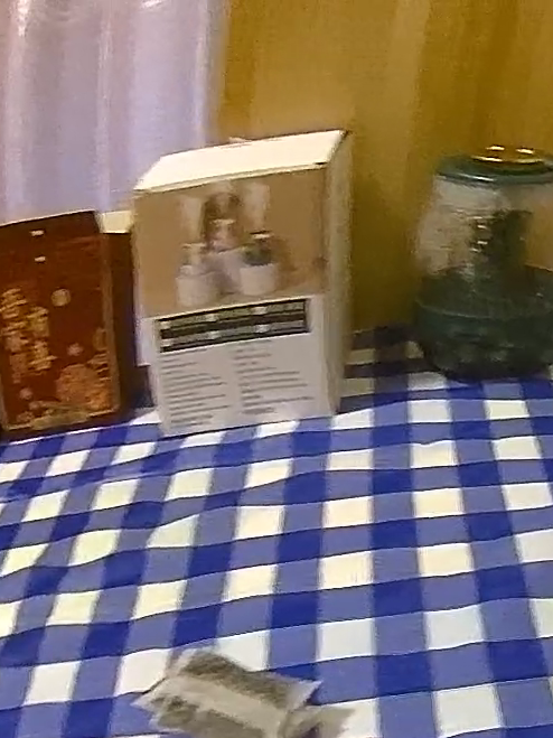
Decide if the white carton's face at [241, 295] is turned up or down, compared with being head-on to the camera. Down.
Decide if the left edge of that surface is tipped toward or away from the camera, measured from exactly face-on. Away.
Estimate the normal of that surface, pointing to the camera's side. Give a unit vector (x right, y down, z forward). [-0.16, 0.41, -0.90]
